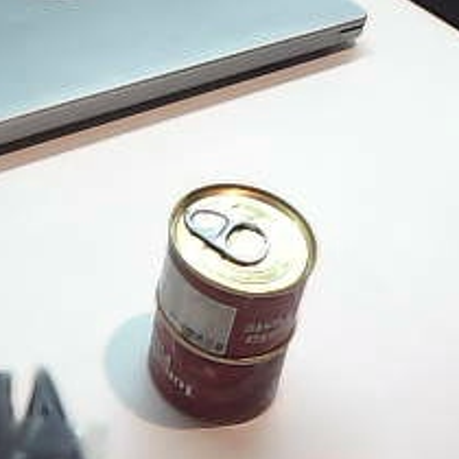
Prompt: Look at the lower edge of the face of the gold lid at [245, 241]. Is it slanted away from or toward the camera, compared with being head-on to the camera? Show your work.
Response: Normal (right, down, forward): [0.18, -0.66, -0.73]
Result: Toward.

